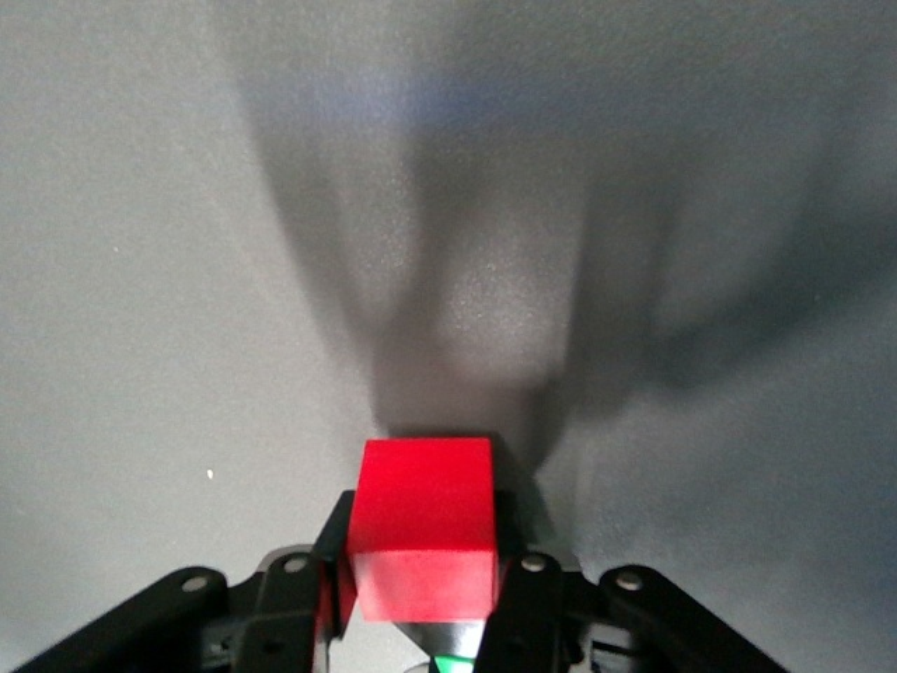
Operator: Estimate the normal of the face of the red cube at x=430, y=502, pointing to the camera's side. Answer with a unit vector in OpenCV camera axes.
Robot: (-0.01, -0.74, -0.67)
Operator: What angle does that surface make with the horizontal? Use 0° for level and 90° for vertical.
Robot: 85 degrees.
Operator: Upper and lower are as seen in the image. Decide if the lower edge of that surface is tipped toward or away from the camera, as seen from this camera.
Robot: Toward.
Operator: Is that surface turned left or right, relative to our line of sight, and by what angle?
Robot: Left by 2 degrees.
